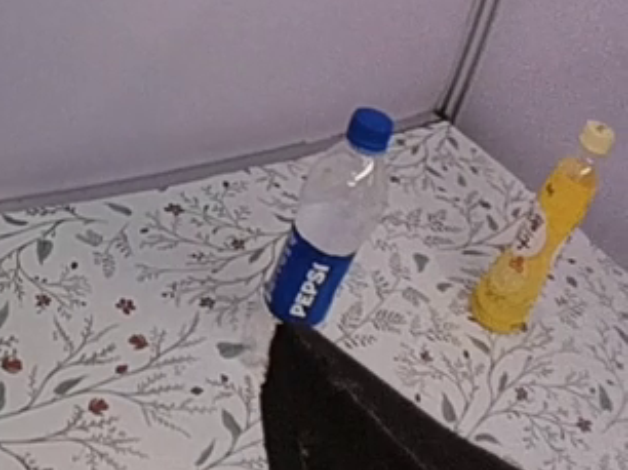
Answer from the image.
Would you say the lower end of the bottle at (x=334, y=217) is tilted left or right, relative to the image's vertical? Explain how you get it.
Ends: lower (x=287, y=322); upper (x=374, y=109)
Result: Left.
